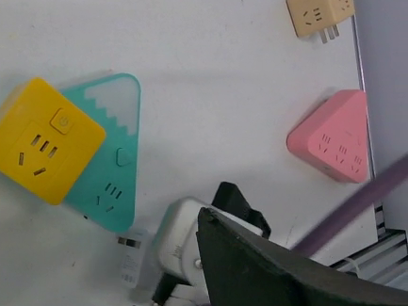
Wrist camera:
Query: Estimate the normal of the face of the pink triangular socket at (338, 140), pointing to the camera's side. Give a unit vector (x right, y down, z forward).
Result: (0.64, 0.10, -0.76)
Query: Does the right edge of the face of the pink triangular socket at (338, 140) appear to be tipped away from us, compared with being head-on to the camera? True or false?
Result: True
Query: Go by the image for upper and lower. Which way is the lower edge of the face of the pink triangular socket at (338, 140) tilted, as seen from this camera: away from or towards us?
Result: Away
